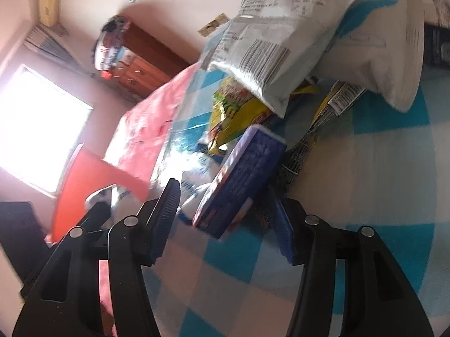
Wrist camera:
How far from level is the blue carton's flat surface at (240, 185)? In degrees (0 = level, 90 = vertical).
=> 54°
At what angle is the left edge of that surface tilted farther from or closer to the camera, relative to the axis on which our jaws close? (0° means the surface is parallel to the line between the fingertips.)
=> 1° closer
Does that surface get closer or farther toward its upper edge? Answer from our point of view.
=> closer
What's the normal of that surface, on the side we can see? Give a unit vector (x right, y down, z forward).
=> [0.03, 0.09, -1.00]
